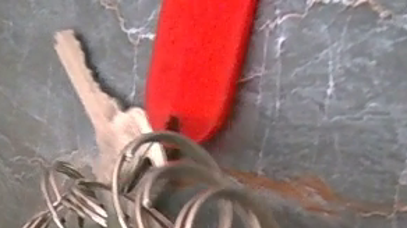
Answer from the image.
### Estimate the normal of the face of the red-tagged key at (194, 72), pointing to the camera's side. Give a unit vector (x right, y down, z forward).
x=-0.67, y=-0.19, z=-0.72

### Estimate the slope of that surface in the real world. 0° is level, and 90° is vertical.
2 deg.

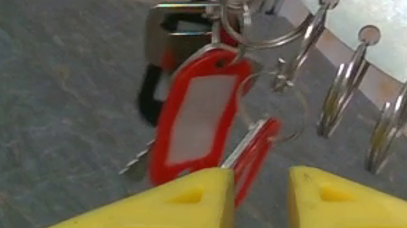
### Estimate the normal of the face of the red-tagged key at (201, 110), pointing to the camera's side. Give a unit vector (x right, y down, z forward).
x=0.35, y=0.59, z=-0.73

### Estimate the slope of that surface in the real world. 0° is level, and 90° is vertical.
87 deg.

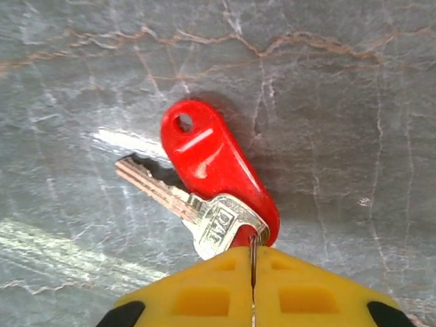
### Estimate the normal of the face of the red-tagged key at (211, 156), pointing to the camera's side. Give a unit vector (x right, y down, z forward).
x=-0.29, y=0.27, z=-0.92

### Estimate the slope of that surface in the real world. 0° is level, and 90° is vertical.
8 deg.

